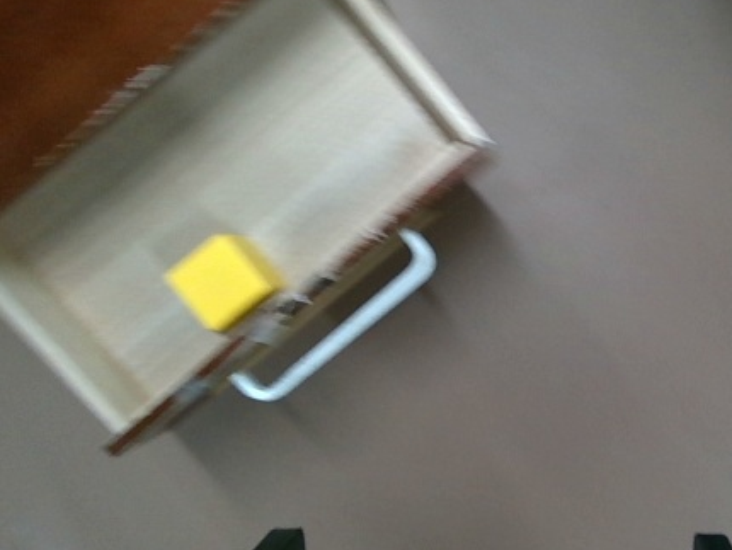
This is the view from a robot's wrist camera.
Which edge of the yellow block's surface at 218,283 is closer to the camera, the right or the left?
right
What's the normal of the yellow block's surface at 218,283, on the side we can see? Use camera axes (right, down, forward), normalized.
[-0.25, -0.05, -0.97]
